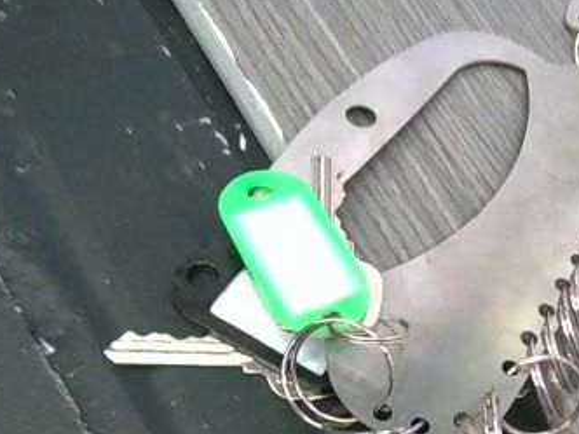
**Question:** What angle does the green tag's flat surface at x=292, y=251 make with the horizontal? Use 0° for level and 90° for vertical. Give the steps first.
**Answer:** Normal (right, down, forward): [-0.09, -0.64, -0.76]
Up: [0.04, -0.55, -0.84]
Result: 10°

